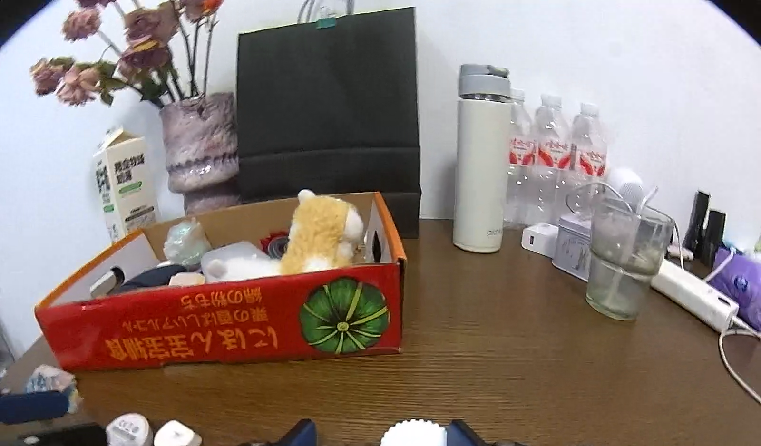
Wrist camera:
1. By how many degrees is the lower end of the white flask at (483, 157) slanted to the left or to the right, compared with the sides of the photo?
2° left.
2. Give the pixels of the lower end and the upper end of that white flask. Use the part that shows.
(478, 252) and (483, 64)
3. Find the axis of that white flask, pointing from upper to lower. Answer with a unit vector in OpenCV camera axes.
x=0.04, y=0.97, z=0.26
